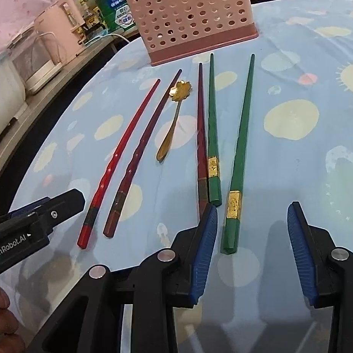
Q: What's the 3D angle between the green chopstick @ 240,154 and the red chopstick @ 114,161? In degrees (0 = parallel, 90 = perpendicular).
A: 2 deg
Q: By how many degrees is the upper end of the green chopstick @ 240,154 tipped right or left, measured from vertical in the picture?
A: 7 deg right
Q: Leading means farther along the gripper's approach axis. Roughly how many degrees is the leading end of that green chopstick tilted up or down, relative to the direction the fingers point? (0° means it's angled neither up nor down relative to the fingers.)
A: 33 deg up
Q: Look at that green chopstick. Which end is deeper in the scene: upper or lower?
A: Upper
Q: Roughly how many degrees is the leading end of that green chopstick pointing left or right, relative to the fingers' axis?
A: 4 deg right
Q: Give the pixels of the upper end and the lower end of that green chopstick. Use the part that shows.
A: 253,54 and 228,254
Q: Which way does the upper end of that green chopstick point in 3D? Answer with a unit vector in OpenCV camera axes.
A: (0.25, -0.80, 0.54)
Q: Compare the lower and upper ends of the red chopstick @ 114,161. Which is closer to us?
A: Lower
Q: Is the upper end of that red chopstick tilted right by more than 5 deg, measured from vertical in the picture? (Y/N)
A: Y
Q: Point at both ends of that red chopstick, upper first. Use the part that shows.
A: 159,79 and 80,248
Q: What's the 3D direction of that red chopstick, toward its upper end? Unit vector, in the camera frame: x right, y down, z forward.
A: (0.23, -0.81, 0.55)
